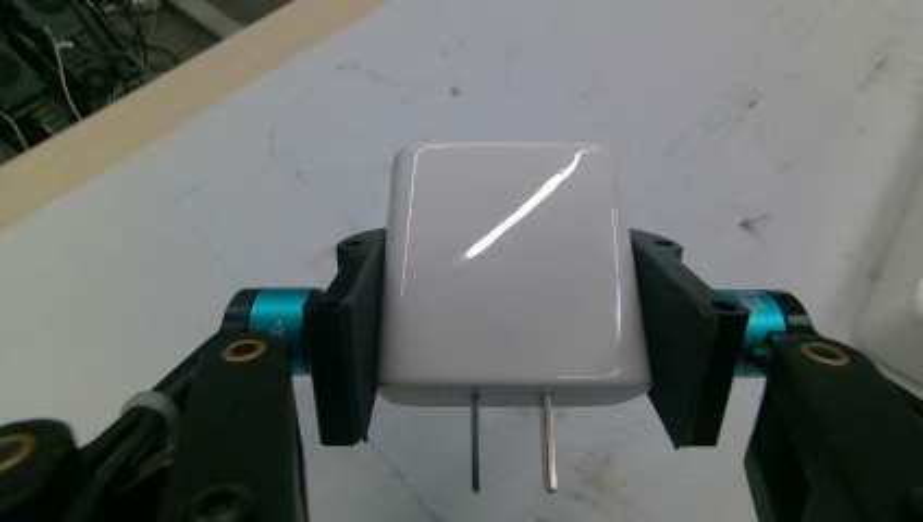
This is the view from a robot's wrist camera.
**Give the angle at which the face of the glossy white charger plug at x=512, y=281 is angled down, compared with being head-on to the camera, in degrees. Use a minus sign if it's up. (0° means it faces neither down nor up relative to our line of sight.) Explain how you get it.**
Normal (right, down, forward): [-0.02, -0.39, -0.92]
Result: -20

